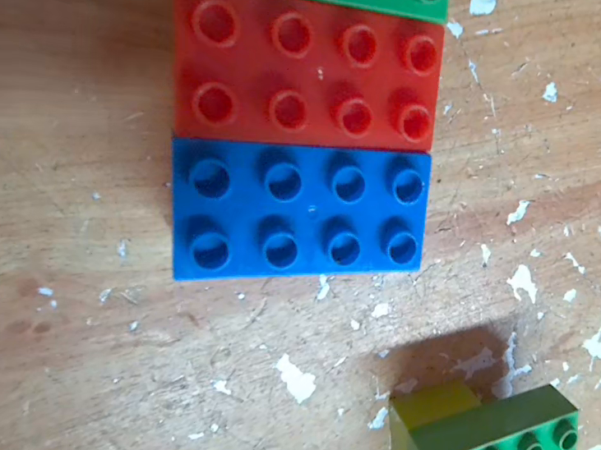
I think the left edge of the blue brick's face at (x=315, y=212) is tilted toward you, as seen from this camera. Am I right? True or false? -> True.
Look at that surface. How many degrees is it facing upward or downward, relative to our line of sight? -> Downward by 15 degrees.
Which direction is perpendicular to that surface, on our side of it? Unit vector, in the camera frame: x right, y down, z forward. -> x=0.20, y=0.27, z=-0.94
